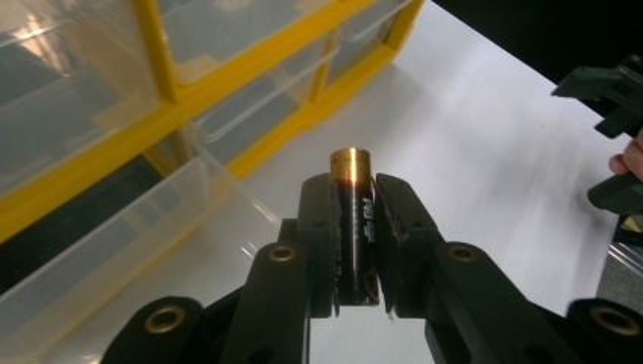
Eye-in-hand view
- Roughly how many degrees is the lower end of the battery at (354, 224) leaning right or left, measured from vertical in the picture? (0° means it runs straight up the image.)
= Right by 3°
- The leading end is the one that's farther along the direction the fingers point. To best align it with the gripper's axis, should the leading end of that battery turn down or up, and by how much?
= Turn it down by 40°
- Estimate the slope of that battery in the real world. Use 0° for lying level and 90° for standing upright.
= 6°
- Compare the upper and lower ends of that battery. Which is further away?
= Upper
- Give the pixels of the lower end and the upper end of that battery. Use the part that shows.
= (359, 304) and (350, 147)
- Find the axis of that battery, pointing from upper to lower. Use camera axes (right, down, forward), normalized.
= (0.00, 0.84, -0.54)
